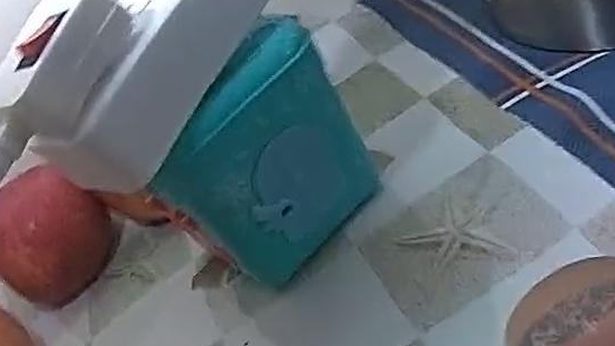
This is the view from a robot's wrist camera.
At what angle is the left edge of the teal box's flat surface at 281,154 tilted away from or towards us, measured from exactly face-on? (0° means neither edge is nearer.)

36 degrees towards us

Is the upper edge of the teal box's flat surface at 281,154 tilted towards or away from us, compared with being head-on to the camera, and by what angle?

18 degrees towards us

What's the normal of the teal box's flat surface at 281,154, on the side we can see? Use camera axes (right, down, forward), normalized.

x=0.60, y=0.28, z=-0.75

